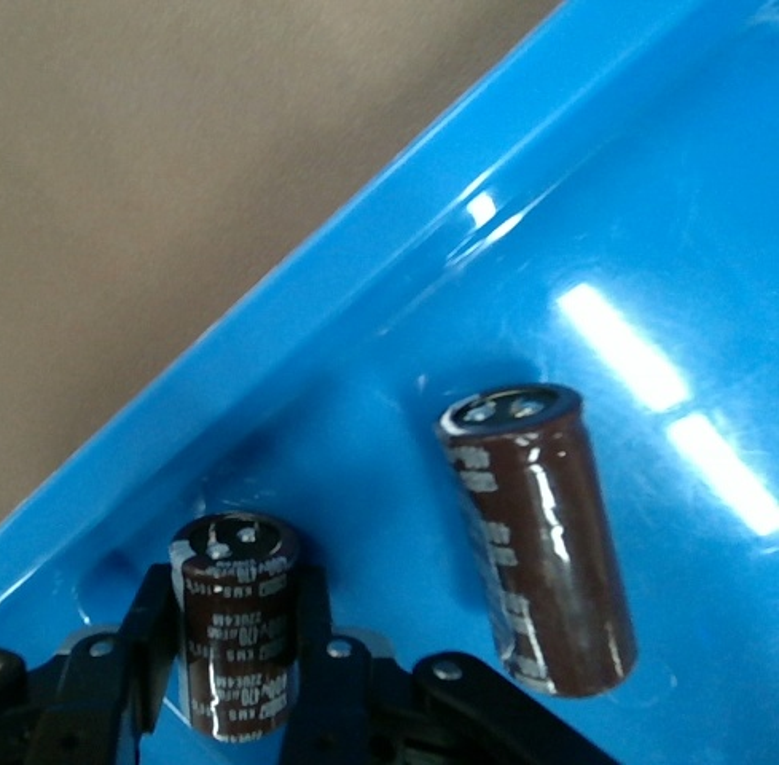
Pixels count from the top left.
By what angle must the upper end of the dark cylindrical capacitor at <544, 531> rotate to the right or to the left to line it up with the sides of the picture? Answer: turn it to the right by 13°
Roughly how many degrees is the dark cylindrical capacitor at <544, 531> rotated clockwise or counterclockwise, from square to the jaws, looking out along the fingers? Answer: counterclockwise by 16°
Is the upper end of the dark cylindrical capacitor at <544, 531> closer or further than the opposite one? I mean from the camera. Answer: closer
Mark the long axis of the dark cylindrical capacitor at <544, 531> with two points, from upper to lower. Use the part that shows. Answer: <511, 386> and <580, 695>
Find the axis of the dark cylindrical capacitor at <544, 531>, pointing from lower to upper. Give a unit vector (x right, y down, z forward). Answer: x=-0.25, y=-0.94, z=-0.22
